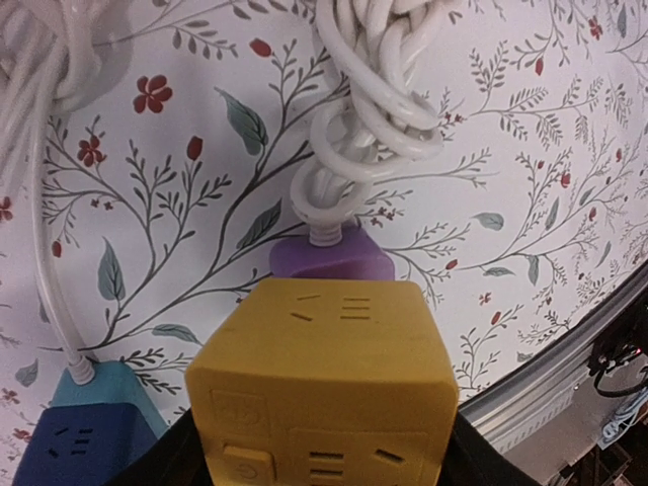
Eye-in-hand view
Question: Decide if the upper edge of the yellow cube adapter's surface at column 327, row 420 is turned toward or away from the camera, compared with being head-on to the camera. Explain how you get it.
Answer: Normal (right, down, forward): [-0.09, 0.20, -0.98]
Result: toward

